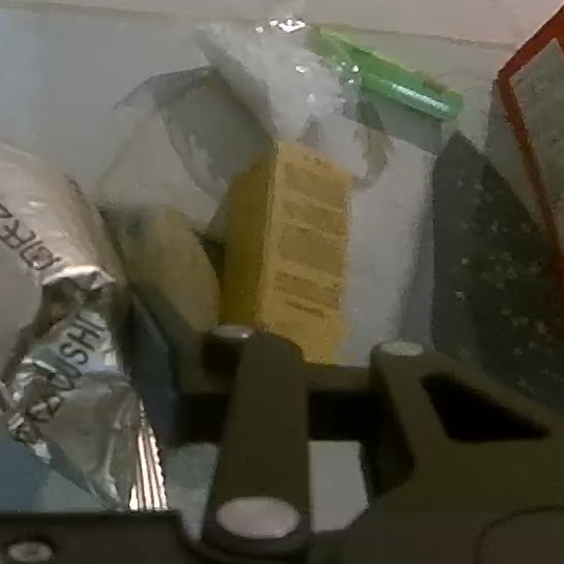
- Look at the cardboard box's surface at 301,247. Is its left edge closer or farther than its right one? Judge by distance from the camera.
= closer
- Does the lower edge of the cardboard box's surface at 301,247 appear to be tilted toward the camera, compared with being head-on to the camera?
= yes
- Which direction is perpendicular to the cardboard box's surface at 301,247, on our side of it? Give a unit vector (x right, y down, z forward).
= x=0.52, y=-0.37, z=-0.77
